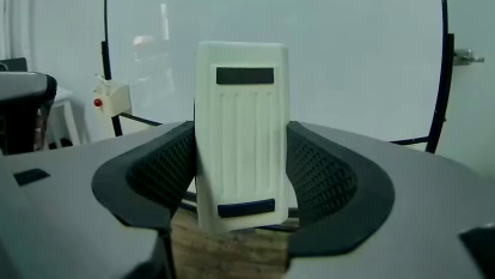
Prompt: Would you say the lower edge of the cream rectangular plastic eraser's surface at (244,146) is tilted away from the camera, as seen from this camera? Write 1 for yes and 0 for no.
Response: 1

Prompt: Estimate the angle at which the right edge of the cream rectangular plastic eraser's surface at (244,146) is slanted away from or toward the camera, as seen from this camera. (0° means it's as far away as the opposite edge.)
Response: Away by 9 deg.

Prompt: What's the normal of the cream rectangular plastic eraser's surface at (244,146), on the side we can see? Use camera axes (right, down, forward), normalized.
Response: x=0.15, y=0.43, z=-0.89

